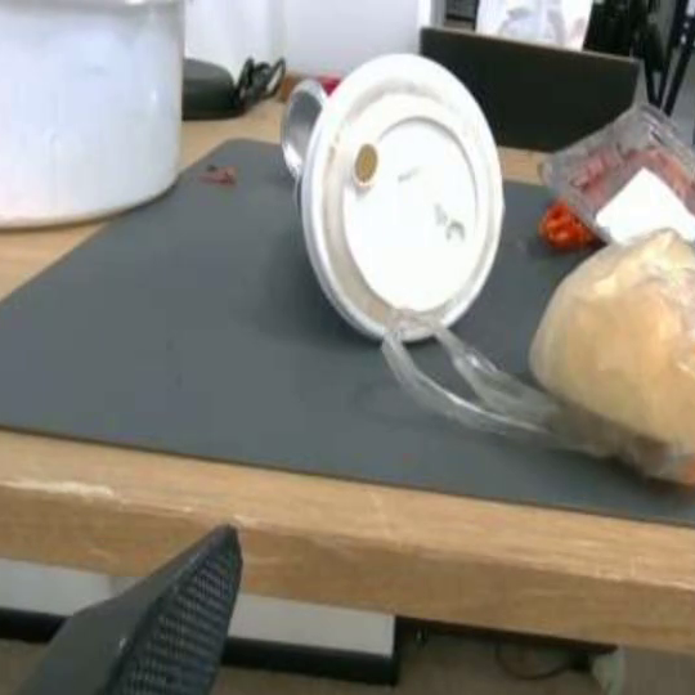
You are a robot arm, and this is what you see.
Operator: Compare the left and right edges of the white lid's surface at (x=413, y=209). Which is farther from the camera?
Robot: The right edge
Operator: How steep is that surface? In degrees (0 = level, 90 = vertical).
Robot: 69 deg
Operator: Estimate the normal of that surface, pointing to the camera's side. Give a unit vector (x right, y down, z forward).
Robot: [0.27, 0.05, -0.96]
